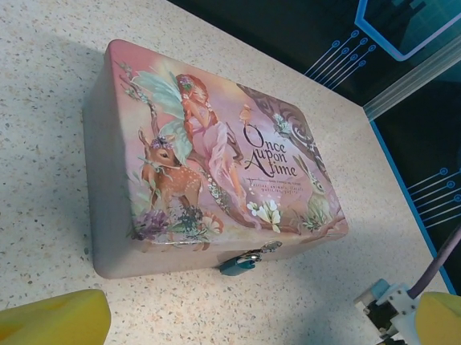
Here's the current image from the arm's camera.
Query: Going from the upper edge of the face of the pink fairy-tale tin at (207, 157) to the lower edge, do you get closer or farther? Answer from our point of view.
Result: Closer.
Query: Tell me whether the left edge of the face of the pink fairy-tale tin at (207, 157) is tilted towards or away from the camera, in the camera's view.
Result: Towards.
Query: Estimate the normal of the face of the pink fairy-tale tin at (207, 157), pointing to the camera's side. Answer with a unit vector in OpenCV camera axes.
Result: (0.58, -0.49, -0.65)
